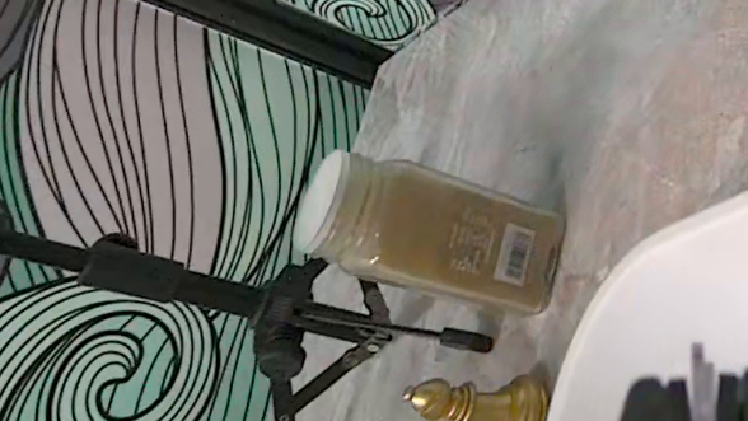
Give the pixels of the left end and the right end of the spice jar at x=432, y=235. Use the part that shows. x=301, y=198 and x=557, y=269
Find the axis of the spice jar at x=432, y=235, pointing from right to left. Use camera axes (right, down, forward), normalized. (-0.94, -0.29, -0.15)
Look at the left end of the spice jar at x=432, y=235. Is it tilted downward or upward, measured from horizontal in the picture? Upward
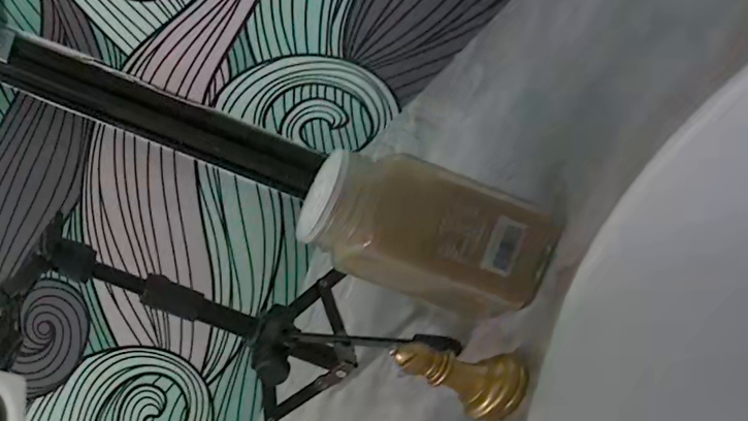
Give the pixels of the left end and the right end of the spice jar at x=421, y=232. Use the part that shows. x=310, y=188 and x=543, y=282
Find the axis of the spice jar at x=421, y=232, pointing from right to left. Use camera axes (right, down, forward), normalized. (-0.90, -0.42, -0.11)
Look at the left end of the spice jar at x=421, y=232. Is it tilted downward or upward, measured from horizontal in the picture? Upward
